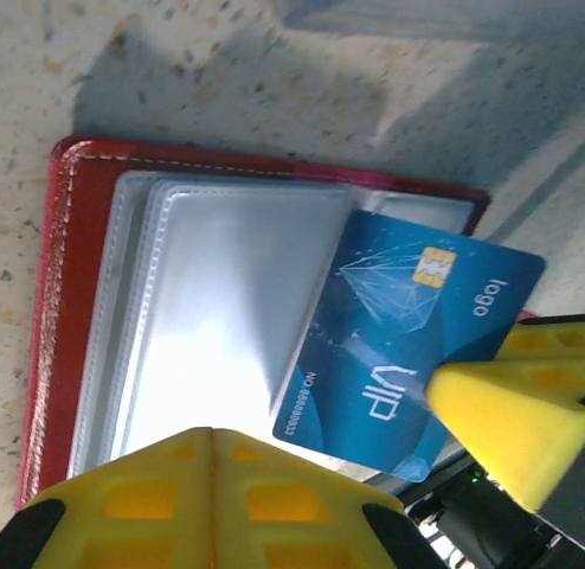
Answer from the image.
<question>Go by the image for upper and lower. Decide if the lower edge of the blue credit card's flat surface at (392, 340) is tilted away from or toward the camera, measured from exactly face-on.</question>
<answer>Away</answer>
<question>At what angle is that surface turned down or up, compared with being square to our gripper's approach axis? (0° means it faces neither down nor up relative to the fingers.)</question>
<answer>Up by 6°</answer>
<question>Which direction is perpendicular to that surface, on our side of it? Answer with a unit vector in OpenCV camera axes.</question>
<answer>(0.05, 0.36, -0.93)</answer>
